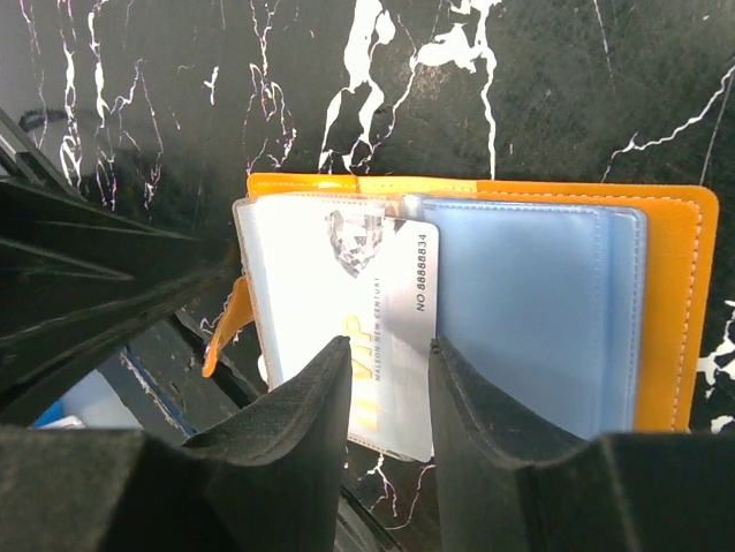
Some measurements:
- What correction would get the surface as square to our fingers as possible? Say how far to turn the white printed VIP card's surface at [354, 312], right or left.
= turn it 26° right
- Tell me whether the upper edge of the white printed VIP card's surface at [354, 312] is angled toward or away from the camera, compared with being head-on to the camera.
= toward
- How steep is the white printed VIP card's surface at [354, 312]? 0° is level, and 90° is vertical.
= 15°
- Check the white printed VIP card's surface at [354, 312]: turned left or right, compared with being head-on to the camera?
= left
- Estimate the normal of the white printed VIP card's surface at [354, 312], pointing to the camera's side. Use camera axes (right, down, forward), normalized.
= [-0.43, 0.36, -0.83]
